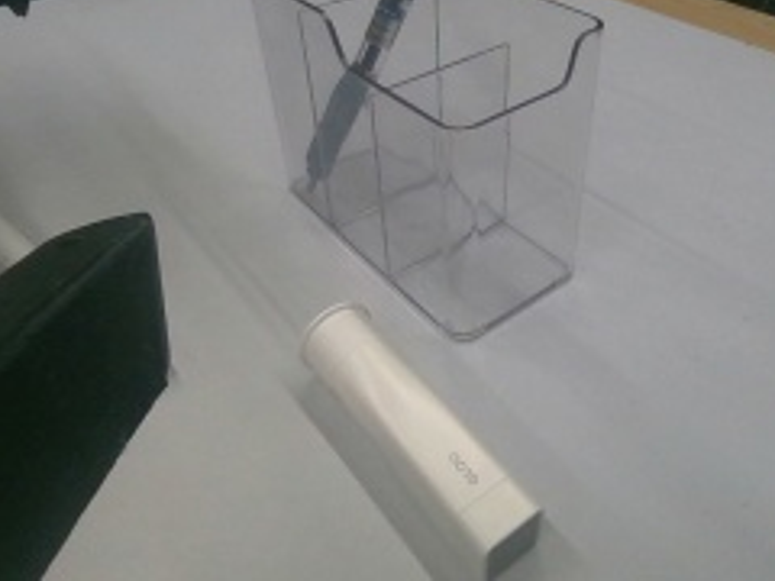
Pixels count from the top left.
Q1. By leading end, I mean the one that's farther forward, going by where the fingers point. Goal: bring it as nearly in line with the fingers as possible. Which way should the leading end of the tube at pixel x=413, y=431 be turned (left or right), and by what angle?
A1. turn it right by 39°

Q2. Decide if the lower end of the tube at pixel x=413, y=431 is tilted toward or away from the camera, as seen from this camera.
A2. toward the camera

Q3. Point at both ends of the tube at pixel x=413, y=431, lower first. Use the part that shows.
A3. x=520, y=555 and x=316, y=318

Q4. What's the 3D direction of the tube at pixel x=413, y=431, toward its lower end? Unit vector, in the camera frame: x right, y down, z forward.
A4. (0.58, 0.57, -0.58)

